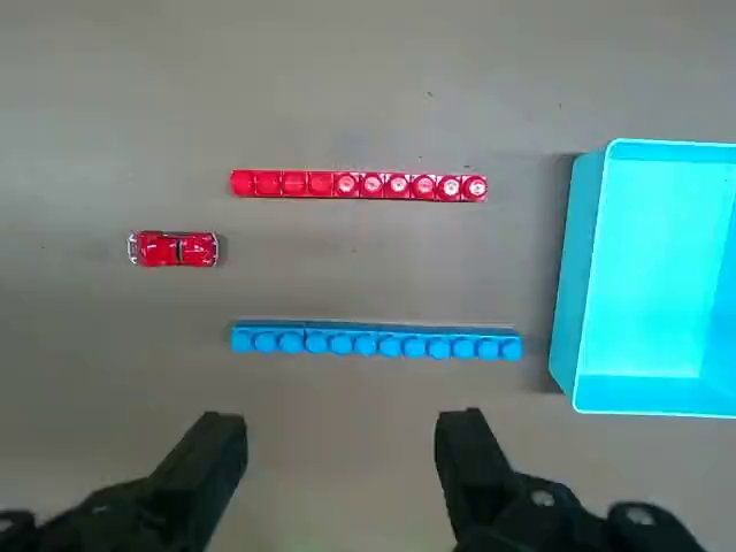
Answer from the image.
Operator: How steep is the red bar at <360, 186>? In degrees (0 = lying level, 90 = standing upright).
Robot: 3°.
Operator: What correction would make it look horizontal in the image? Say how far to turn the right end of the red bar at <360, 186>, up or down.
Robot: Turn it up by 1°.
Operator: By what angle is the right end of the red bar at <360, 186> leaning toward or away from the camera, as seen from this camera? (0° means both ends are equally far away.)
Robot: Away by 3°.
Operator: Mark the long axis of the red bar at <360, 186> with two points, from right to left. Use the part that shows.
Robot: <487, 188> and <230, 183>
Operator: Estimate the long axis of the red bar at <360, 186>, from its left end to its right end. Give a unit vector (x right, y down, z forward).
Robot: x=1.00, y=0.01, z=0.06
